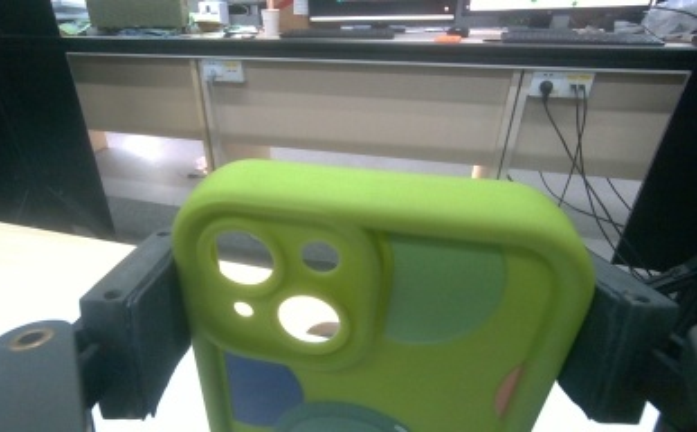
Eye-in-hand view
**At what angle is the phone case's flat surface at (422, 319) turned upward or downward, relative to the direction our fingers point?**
5 deg downward.

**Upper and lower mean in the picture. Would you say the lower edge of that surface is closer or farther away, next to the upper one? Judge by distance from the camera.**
Farther away.

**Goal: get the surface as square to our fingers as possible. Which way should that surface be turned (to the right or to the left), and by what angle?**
Turn it 10 deg to the right.

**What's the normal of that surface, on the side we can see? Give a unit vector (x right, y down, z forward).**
[-0.10, 0.39, -0.92]

